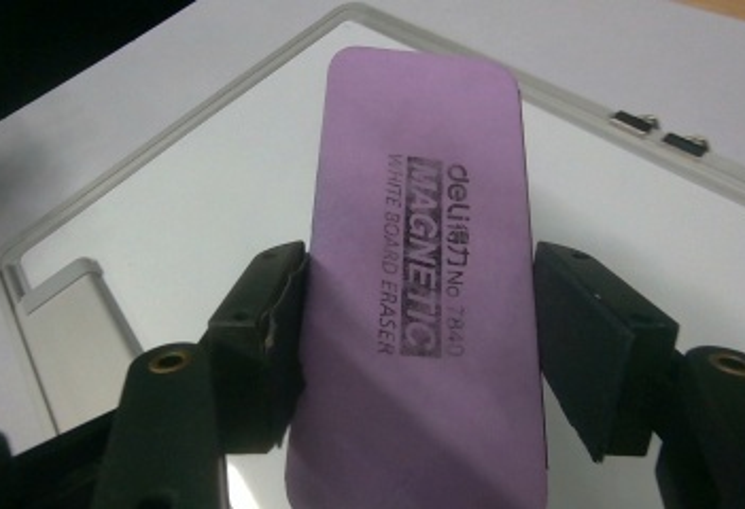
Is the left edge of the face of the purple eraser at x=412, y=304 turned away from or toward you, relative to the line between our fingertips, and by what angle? 0 degrees.
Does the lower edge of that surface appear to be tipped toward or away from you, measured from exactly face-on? Toward me.
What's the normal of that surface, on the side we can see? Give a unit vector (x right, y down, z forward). (0.01, -0.31, -0.95)
